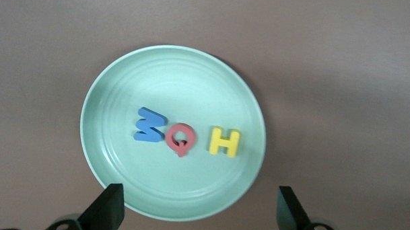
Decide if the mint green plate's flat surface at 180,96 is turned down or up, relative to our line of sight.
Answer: down
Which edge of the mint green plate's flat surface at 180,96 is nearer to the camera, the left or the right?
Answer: right
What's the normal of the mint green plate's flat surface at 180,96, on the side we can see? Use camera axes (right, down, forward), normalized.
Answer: [-0.11, 0.27, -0.96]
